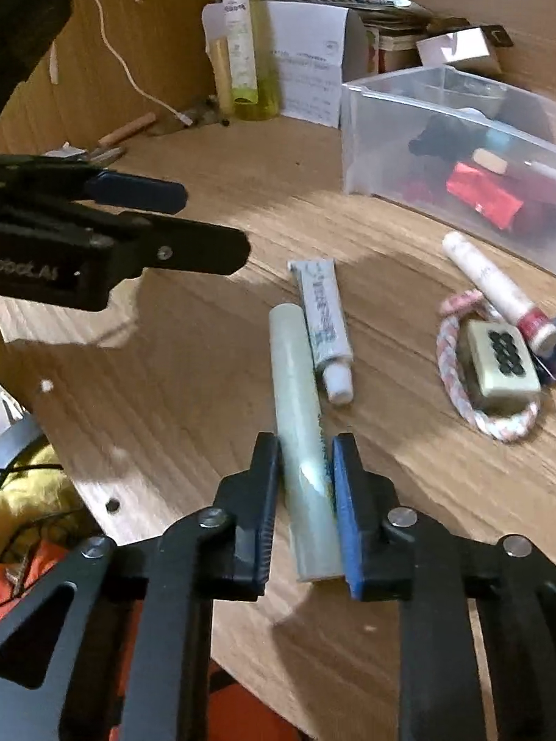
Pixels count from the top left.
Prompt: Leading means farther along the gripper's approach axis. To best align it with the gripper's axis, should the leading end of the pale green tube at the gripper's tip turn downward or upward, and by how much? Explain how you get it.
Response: Ends: upper (283, 303); lower (321, 580)
Axis, lower to upper (right, down, forward): x=-0.08, y=-0.80, z=0.60
Fingers: x=0.06, y=-0.30, z=0.95
Result: turn it down by 36 deg

